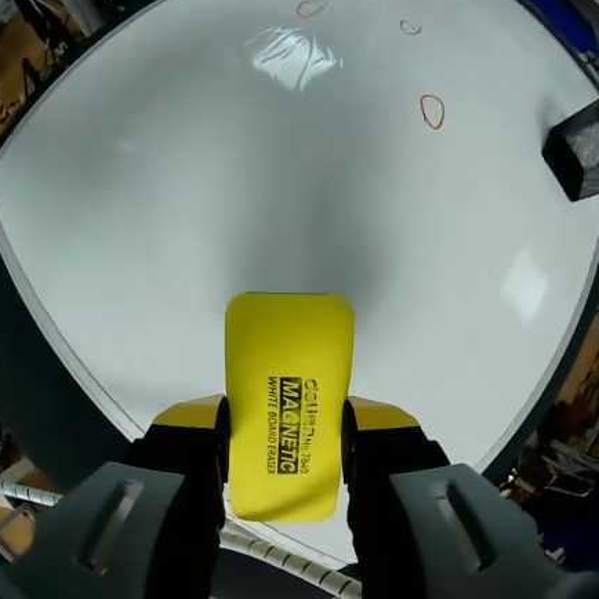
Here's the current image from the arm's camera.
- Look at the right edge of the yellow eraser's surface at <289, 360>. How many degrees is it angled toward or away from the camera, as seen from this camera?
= away from the camera by 2°
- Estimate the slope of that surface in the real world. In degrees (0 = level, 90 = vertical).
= 8°
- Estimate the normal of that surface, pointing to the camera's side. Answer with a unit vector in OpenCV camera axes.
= [0.07, -0.11, -0.99]
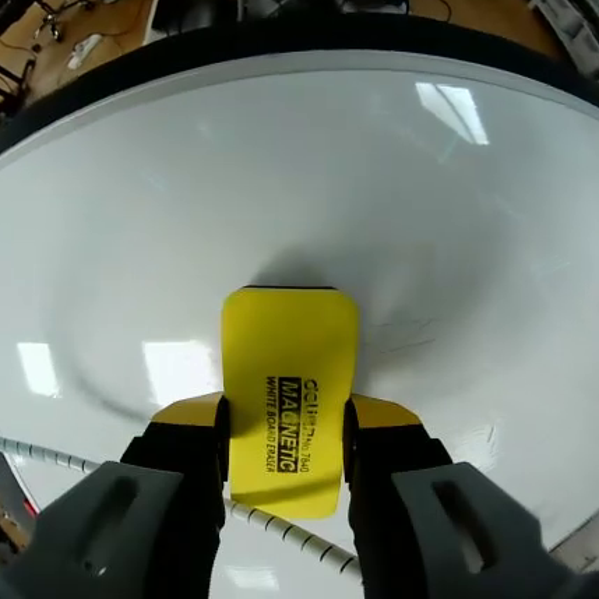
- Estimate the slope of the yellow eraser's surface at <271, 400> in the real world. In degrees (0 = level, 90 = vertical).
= 4°
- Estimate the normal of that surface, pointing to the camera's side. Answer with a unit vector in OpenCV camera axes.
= [0.02, 0.05, -1.00]
